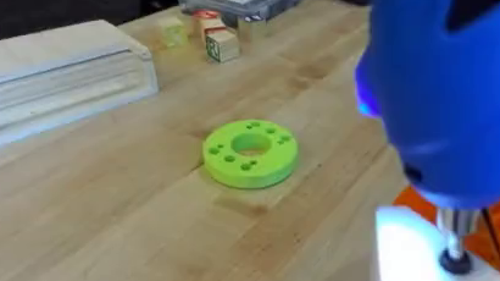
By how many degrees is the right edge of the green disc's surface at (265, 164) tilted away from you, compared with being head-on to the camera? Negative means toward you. -2
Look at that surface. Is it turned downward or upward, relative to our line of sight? Up
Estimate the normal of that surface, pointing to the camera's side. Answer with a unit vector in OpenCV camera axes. [-0.03, -0.79, -0.61]
